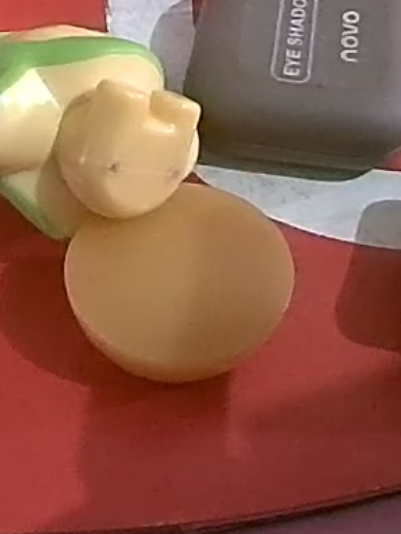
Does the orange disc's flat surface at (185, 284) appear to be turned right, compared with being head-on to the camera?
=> yes
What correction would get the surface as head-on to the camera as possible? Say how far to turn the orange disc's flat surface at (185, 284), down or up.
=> turn it down by 22 deg
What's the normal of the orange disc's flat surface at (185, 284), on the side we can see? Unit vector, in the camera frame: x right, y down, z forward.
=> x=0.16, y=-0.40, z=-0.90
